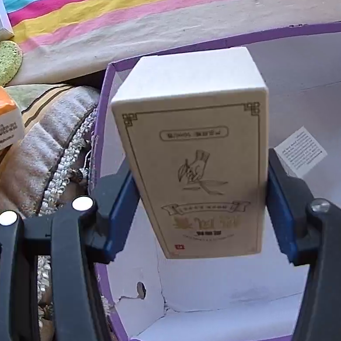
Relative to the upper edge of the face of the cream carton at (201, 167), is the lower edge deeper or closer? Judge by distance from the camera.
deeper
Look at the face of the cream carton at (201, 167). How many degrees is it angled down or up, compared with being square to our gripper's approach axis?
5 deg down
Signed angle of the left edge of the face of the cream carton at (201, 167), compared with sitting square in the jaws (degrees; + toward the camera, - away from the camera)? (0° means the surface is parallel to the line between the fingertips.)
0
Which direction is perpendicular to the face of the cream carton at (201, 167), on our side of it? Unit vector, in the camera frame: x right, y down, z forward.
(-0.11, 0.63, -0.77)
